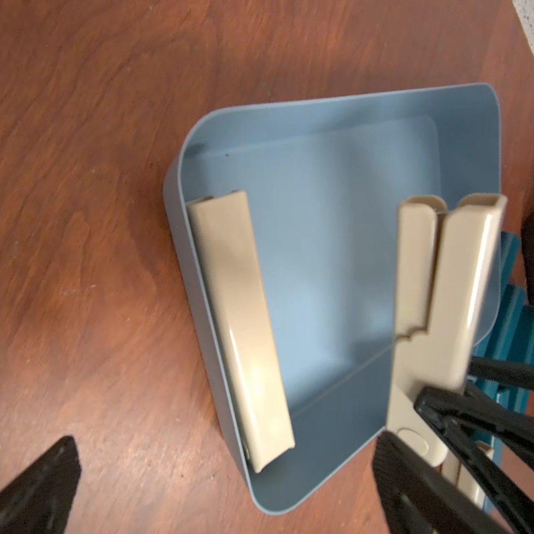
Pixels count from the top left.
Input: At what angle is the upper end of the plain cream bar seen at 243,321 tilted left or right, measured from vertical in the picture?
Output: Left by 12°
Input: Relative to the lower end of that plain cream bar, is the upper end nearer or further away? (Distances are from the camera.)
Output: Nearer
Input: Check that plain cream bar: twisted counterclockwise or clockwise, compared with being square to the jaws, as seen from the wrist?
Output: Counterclockwise
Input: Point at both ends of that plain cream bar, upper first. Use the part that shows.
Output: 216,195 and 275,468
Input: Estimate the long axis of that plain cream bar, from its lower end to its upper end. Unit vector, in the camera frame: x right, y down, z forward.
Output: [-0.18, -0.93, -0.32]
